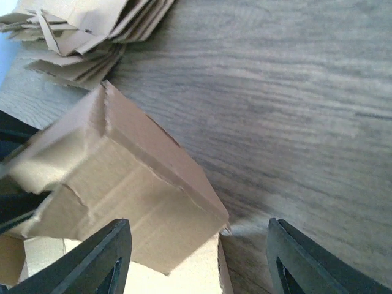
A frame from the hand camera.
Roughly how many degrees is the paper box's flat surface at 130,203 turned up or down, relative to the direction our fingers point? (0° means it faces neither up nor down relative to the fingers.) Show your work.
Normal (right, down, forward): [0.27, 0.51, -0.82]
Fingers: [0.01, -0.42, 0.91]
Result: Down by 7°.
